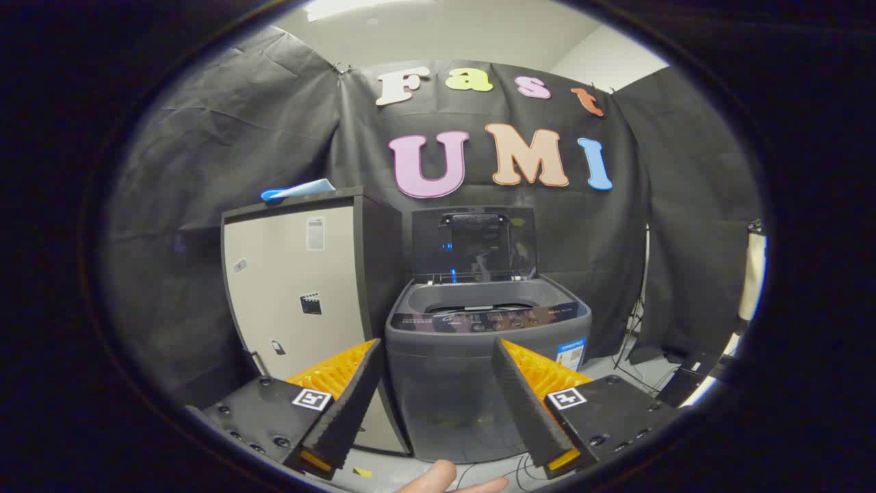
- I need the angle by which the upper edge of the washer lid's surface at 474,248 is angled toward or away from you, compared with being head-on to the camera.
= toward me by 1 degree
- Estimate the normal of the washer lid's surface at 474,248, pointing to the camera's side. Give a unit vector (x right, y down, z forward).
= x=-0.08, y=0.01, z=-1.00
